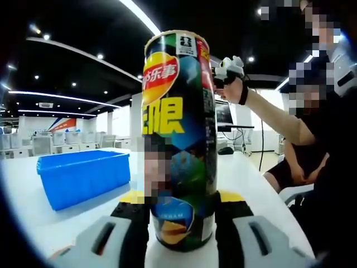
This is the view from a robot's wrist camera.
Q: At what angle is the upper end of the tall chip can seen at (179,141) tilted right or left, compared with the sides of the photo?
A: 2 degrees left
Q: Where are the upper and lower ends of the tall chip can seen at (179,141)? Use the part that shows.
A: (177,30) and (184,251)
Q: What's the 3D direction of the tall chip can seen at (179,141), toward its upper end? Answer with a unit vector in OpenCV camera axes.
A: (-0.03, -1.00, 0.02)
